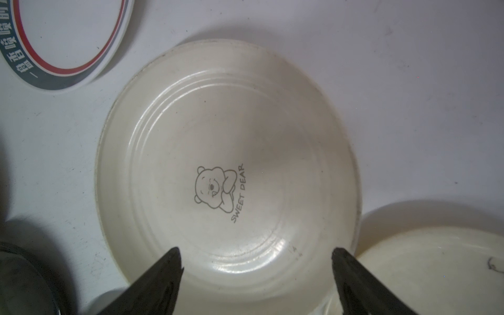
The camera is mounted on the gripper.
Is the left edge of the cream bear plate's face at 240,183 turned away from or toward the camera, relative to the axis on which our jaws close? Away.
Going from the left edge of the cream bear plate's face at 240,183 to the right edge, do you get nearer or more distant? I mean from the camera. Nearer.
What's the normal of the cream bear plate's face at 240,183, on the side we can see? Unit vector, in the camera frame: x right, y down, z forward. [-0.22, 0.07, -0.97]
